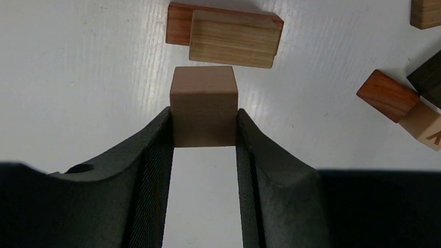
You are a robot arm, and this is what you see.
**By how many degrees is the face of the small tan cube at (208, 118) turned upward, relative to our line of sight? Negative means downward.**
-36

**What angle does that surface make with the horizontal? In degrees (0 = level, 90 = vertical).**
3 degrees

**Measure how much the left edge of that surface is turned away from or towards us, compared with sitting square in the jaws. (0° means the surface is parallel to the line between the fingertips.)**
2 degrees towards

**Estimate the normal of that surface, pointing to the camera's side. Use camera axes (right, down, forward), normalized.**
x=0.03, y=0.60, z=-0.80

